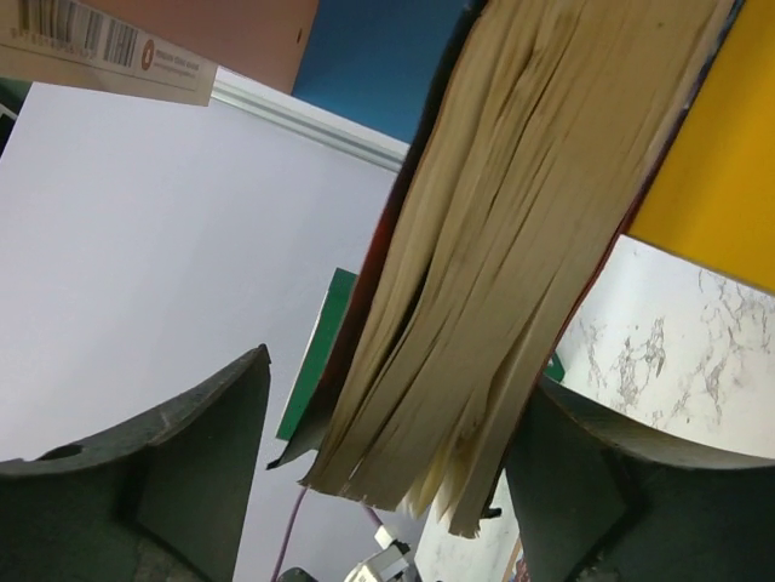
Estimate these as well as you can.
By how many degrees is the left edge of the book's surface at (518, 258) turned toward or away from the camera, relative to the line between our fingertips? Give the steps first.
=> Normal (right, down, forward): [-0.16, 0.24, -0.96]
Line between the fingertips: [1.00, -0.01, 0.01]
Result: away from the camera by 10 degrees
